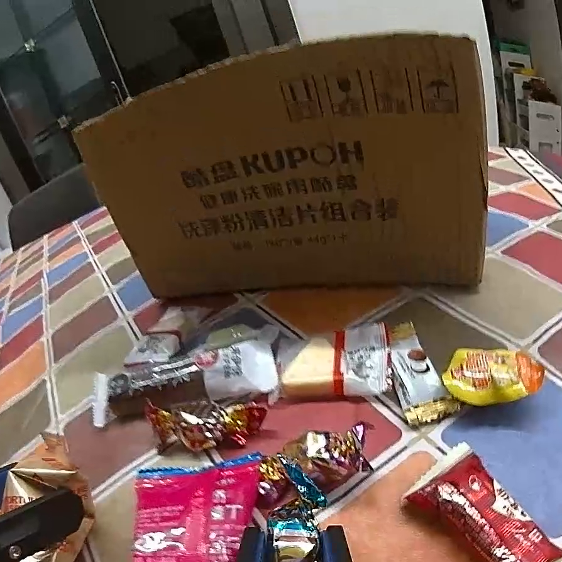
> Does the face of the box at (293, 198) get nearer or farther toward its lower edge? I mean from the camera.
farther
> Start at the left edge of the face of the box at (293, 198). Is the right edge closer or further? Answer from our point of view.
closer
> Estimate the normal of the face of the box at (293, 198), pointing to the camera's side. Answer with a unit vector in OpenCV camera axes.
[-0.25, 0.58, -0.78]
